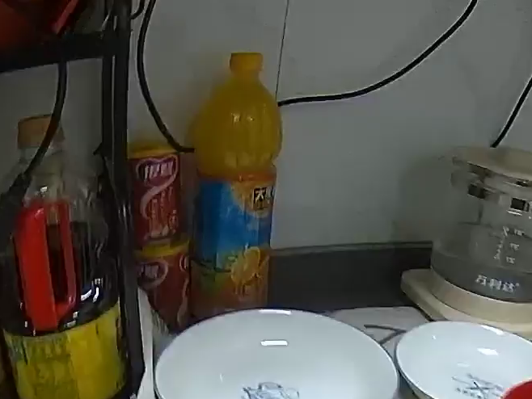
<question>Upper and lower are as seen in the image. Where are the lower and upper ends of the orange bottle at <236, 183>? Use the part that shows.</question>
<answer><231, 317> and <247, 52></answer>
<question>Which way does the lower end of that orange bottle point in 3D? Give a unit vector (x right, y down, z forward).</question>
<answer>[-0.04, 0.98, 0.20]</answer>
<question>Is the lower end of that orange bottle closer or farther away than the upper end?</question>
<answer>Farther away.</answer>
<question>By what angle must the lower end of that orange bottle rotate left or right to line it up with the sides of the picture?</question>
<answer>Turn it right by 3 deg.</answer>
